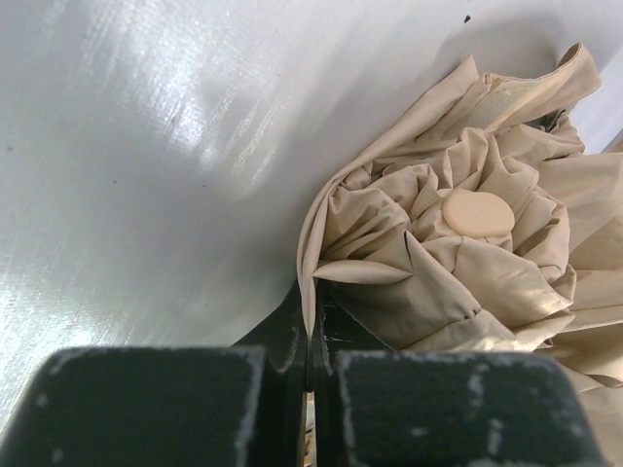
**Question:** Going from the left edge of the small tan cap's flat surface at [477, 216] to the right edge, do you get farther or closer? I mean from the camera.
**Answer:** Farther.

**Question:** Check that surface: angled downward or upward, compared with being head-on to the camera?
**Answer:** Up.

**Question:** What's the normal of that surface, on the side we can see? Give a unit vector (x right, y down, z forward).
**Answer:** [0.23, -0.46, -0.85]

